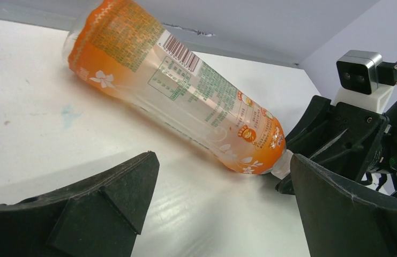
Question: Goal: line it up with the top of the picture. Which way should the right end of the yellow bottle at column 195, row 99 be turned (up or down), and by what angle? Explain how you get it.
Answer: Ends: right column 290, row 168; left column 80, row 15
Result: turn it up by 36 degrees

